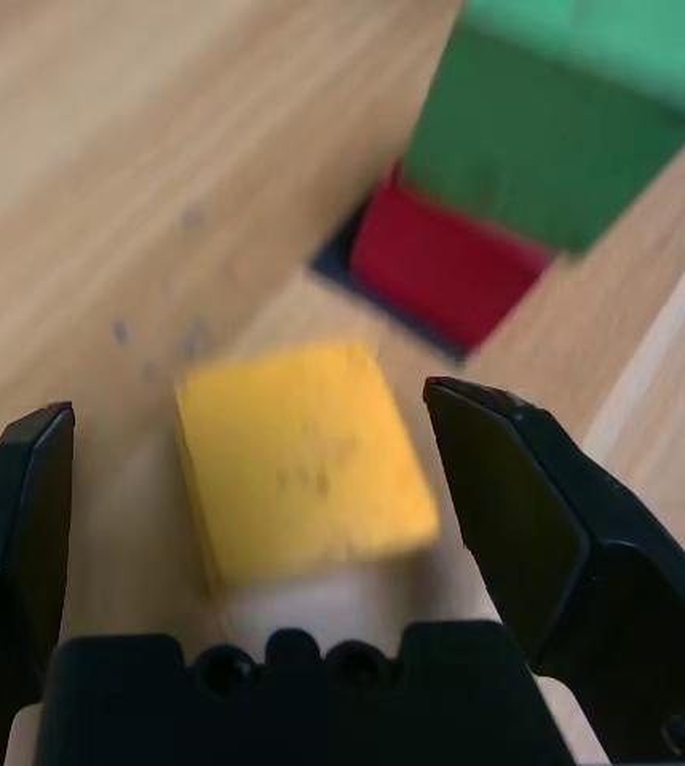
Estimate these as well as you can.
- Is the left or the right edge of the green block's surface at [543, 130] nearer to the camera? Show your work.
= Normal (right, down, forward): [-0.49, 0.74, -0.46]
Result: the right edge
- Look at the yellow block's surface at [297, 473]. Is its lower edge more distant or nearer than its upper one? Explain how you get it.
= Normal (right, down, forward): [0.21, -0.45, -0.87]
Result: nearer
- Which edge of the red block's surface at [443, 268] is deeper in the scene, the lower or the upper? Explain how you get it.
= Normal (right, down, forward): [-0.53, 0.70, -0.48]
Result: the lower edge
